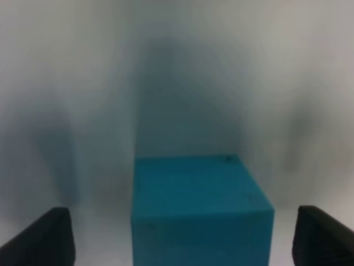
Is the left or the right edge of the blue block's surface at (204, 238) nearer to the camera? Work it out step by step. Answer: Normal (right, down, forward): x=0.14, y=0.23, z=-0.96
Result: the left edge
